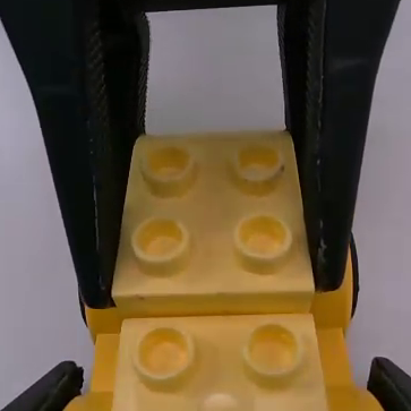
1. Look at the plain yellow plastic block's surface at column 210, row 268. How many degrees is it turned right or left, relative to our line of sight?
4 degrees left
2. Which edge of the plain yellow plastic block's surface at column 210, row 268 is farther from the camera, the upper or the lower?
upper
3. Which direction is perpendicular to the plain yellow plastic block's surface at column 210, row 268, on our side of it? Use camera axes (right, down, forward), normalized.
(-0.07, -0.62, -0.78)
